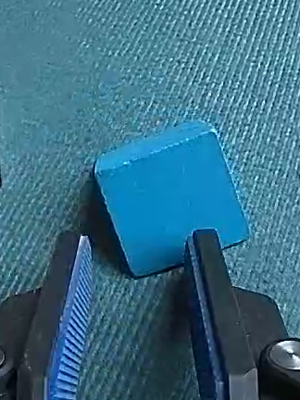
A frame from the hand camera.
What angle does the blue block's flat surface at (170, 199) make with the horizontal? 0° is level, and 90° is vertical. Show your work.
Normal (right, down, forward): (-0.02, 0.21, -0.98)
Up: (-0.20, -0.49, -0.85)
Result: 43 degrees
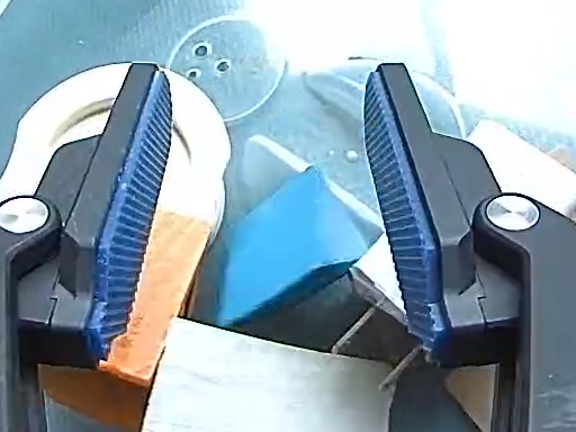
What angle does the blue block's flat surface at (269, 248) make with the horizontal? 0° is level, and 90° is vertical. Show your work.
Normal (right, down, forward): (-0.51, -0.43, -0.74)
Up: (-0.21, -0.29, -0.93)
Result: 22 degrees
